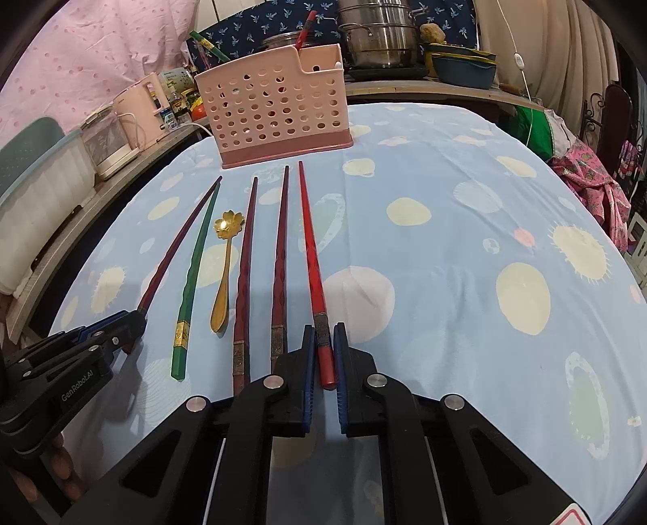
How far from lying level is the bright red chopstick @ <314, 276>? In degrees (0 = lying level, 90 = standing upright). 0 degrees.
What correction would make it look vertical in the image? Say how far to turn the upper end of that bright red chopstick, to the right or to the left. Turn it 8 degrees to the right.
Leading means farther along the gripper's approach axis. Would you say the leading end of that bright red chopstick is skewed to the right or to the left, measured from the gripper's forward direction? To the left.
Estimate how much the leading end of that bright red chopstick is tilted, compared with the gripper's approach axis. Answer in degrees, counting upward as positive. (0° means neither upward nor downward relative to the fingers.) 32
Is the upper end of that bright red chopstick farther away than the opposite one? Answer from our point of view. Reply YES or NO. YES
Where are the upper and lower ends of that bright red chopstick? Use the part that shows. <300, 161> and <330, 390>
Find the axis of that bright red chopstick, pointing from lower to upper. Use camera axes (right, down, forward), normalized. [-0.12, -0.70, 0.70]
